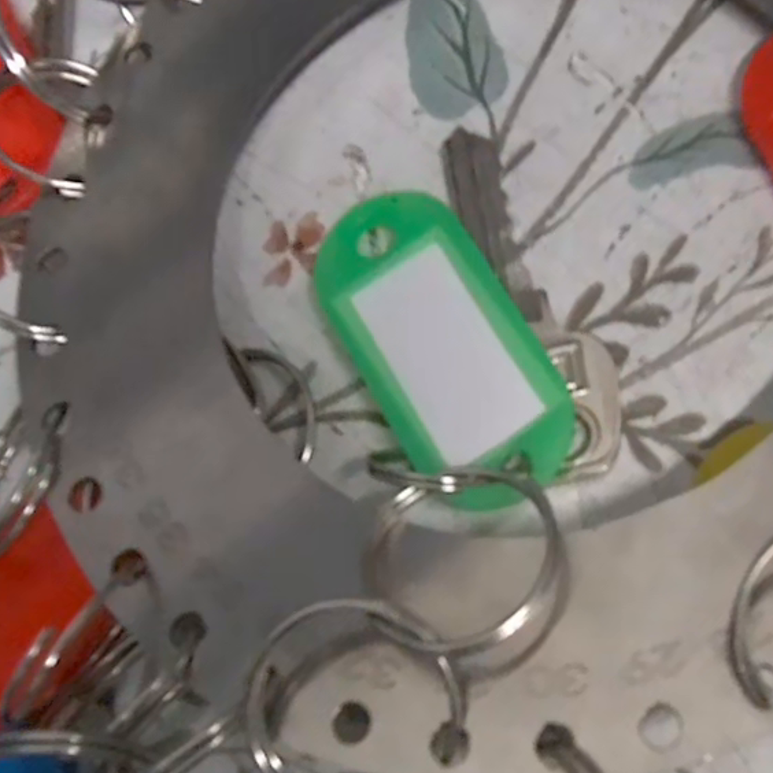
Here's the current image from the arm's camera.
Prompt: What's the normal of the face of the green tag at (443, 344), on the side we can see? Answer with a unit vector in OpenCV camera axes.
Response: x=-0.33, y=-0.42, z=-0.85

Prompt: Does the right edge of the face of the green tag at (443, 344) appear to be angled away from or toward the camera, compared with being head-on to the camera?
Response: toward

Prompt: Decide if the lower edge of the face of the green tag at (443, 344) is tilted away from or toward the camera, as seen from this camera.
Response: toward

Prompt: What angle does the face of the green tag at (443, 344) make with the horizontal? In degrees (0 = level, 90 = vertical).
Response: 3 degrees

